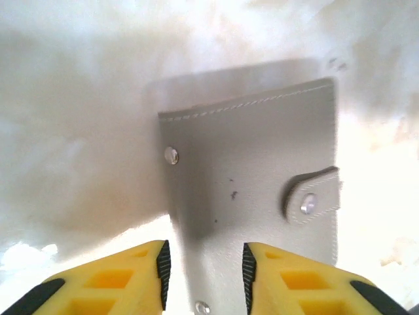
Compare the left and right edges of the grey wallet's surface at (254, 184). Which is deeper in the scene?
right
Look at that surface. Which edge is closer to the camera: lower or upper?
upper
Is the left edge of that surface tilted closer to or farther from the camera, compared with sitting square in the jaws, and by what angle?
22° closer
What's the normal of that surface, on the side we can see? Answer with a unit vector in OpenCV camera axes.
x=0.38, y=0.18, z=-0.90
